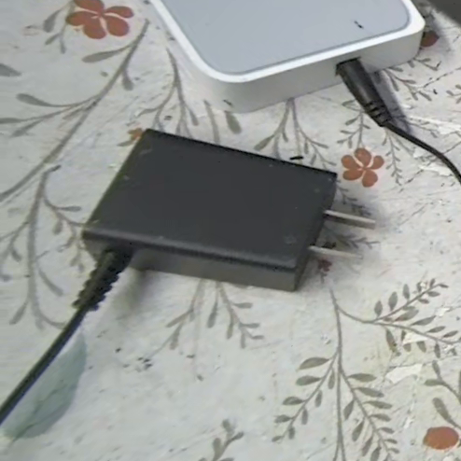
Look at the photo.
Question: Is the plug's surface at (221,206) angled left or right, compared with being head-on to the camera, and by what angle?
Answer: 3° left.

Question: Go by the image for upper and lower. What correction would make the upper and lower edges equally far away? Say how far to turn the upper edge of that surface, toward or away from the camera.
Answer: Turn it 24° toward the camera.

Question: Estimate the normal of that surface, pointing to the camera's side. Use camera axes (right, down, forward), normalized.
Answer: (-0.04, -0.38, -0.92)

